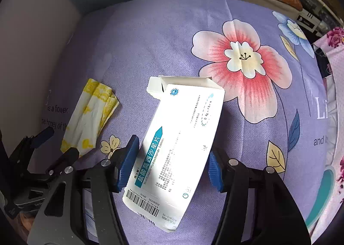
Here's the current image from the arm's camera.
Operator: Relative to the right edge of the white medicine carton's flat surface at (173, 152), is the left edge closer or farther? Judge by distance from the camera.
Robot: Farther.
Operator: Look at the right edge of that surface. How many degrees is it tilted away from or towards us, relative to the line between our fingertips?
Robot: Towards us by 20°.
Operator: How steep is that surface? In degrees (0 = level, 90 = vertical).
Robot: 17°.
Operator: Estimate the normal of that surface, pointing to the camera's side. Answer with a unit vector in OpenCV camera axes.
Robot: x=-0.33, y=-0.31, z=-0.89
